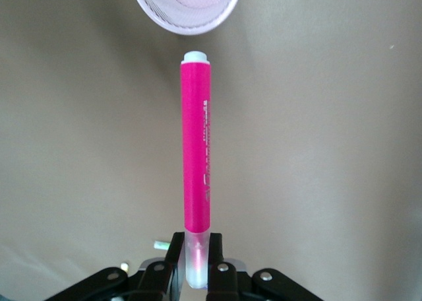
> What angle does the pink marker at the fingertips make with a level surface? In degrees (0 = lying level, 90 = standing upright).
22 deg
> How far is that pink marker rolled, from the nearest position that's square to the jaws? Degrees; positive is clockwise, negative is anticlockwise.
2
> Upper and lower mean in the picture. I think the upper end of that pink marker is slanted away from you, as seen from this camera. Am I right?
no
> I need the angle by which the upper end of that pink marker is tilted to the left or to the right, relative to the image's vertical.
0 deg
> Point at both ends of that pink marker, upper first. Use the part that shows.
(x=196, y=51) and (x=198, y=288)
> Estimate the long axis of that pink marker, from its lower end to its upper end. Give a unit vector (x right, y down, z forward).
x=0.01, y=-0.97, z=-0.25
